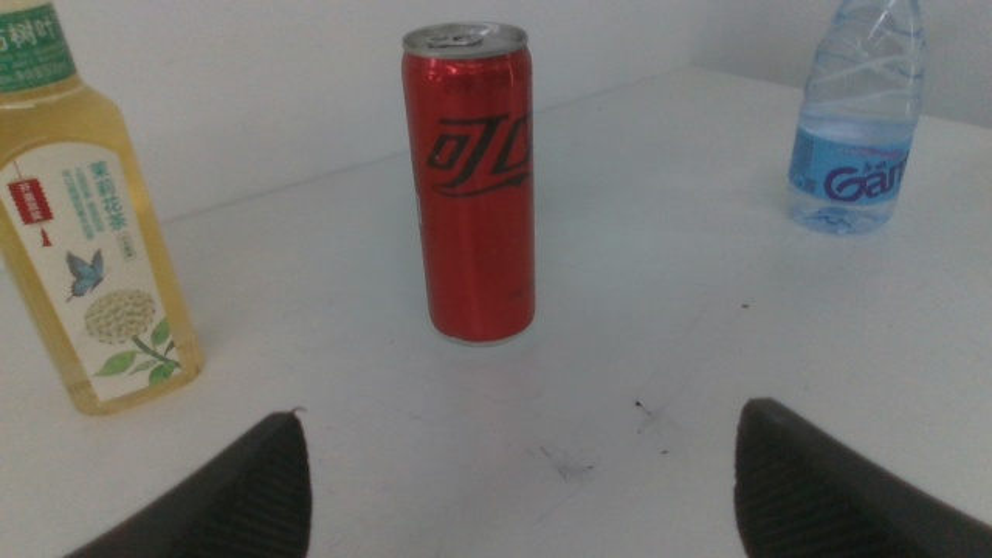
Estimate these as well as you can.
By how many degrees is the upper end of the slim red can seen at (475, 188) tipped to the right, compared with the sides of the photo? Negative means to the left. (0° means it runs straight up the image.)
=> -3
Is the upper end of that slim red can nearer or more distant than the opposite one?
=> nearer
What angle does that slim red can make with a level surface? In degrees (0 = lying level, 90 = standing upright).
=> 85°
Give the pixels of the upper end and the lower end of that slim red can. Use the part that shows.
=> (465, 22) and (484, 343)
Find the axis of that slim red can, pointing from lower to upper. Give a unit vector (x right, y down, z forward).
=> [-0.03, -0.81, -0.59]
